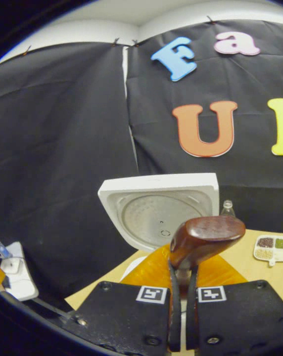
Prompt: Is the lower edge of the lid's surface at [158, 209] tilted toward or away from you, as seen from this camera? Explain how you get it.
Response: Normal (right, down, forward): x=-0.26, y=0.44, z=-0.86
Result: Away from me

